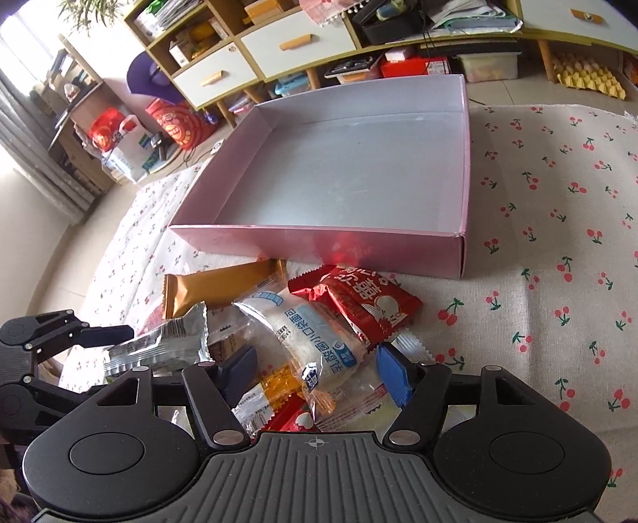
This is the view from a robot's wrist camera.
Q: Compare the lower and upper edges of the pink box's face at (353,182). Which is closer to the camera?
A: The lower edge
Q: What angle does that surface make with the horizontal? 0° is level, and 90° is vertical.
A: 1 degree
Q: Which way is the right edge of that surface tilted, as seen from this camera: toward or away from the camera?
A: Toward the camera
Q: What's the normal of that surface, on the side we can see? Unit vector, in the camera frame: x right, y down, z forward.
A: [-0.38, -0.50, -0.78]
